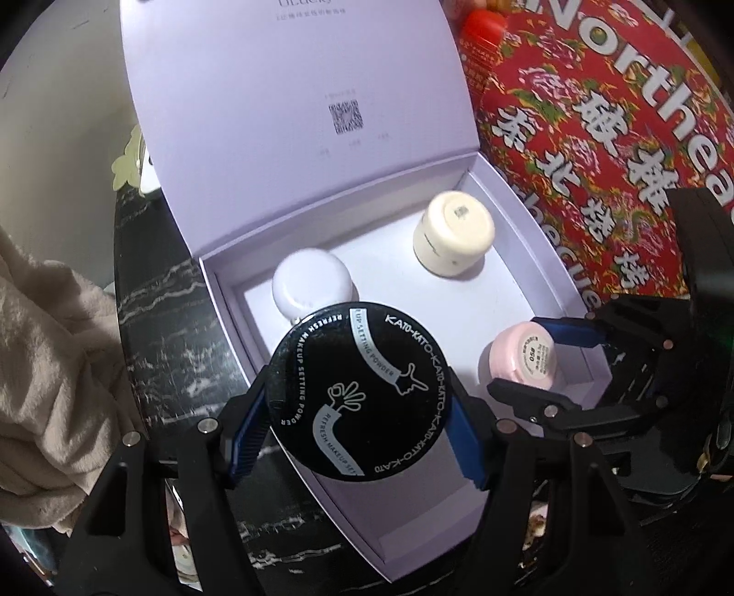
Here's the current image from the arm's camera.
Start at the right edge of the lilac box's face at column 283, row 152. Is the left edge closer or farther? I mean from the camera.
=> Closer
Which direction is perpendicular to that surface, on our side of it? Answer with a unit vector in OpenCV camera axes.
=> (0.45, 0.41, -0.79)
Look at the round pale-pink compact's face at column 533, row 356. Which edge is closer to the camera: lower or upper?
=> Lower
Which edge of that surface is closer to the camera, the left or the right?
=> Left
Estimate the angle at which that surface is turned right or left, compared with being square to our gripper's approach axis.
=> Right by 13°
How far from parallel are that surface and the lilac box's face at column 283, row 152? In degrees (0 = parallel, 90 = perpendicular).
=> 48°
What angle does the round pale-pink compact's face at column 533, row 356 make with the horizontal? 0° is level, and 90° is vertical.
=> 8°
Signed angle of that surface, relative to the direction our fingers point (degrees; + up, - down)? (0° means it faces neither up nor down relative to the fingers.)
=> 38
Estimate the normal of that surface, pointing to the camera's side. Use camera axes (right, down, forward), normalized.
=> (0.22, -0.37, -0.90)
